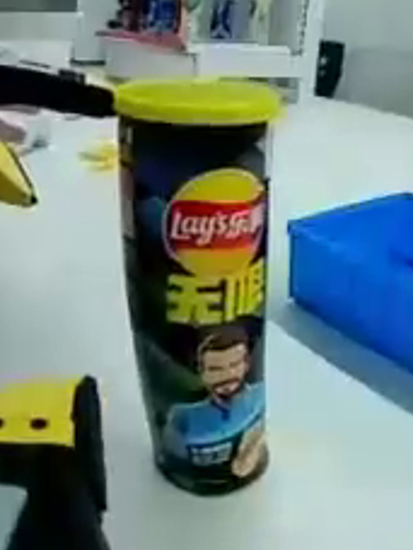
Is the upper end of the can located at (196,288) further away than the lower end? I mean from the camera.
no

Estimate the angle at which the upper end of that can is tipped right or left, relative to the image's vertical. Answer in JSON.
{"direction": "left", "degrees": 3}

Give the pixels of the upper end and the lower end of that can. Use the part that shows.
(198,80) and (218,493)

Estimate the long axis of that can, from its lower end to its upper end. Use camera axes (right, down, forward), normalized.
x=-0.01, y=-0.87, z=-0.48

